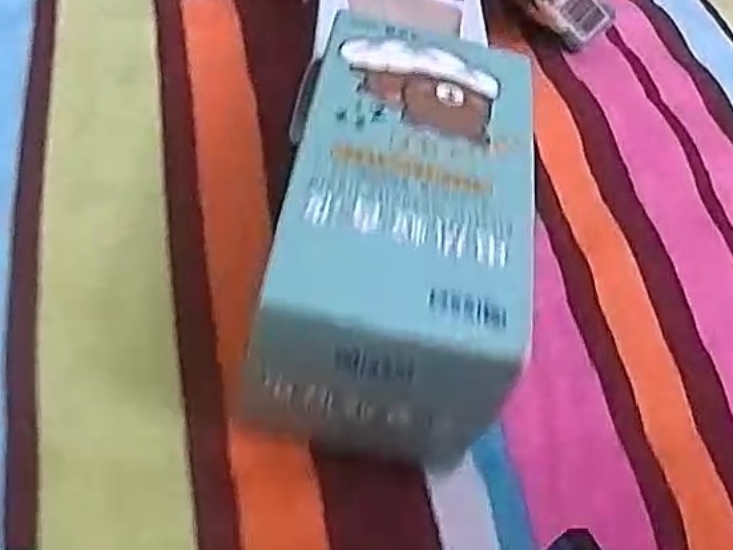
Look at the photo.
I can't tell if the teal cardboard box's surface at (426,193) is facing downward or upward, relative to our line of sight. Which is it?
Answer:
Upward
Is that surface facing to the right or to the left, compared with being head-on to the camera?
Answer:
To the right
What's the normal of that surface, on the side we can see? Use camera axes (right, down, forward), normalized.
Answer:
[0.20, -0.58, -0.79]
